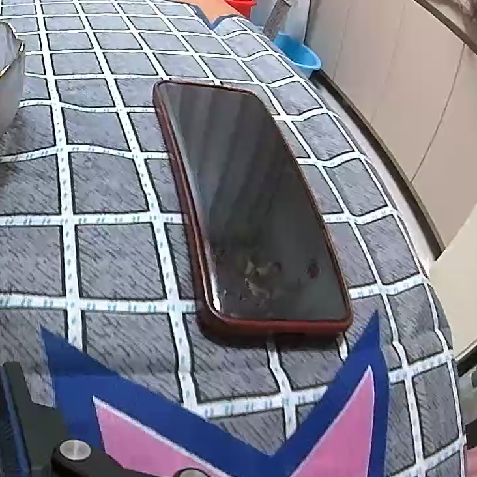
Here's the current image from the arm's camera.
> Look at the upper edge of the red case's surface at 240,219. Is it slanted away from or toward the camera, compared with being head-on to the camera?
away from the camera
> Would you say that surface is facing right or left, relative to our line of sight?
right
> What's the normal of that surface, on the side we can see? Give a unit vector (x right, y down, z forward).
(0.34, -0.62, -0.70)
